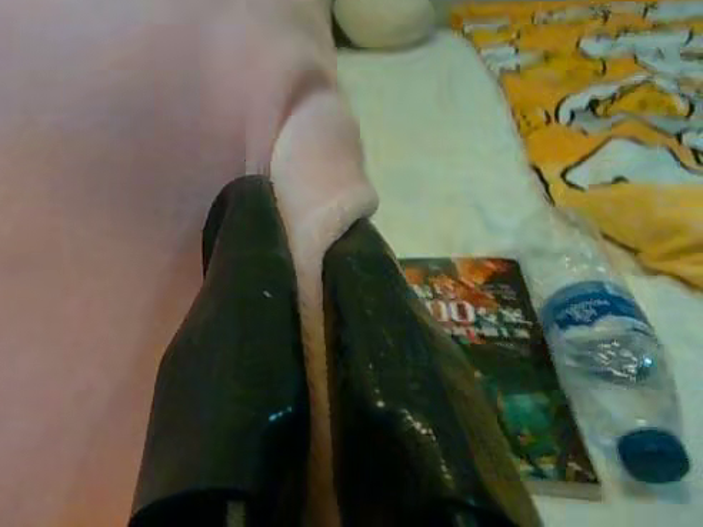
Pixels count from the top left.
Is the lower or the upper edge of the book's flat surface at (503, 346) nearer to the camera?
lower
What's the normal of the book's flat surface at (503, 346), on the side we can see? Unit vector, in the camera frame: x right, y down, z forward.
x=-0.05, y=-0.80, z=-0.60
